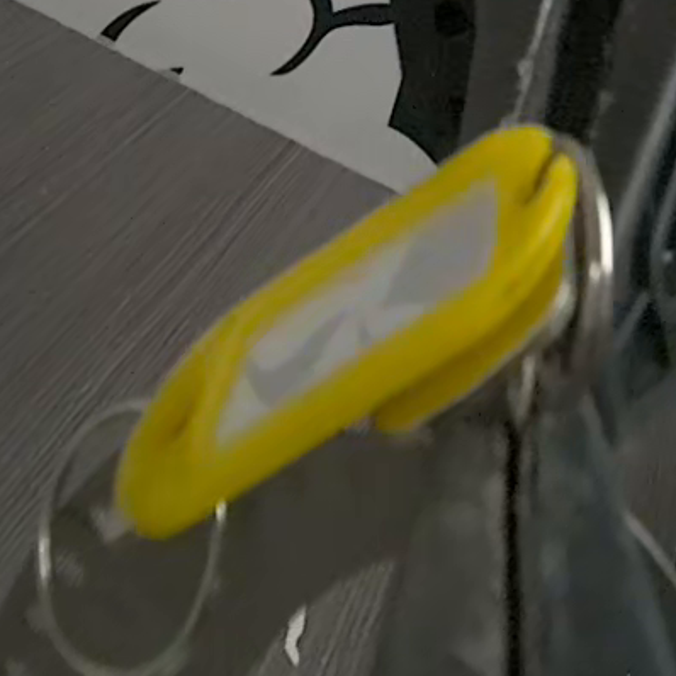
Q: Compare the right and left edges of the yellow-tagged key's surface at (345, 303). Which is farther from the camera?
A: left
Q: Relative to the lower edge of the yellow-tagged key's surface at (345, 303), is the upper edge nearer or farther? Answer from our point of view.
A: farther
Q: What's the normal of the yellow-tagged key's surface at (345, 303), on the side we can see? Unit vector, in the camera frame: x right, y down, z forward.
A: (-0.56, -0.60, -0.57)
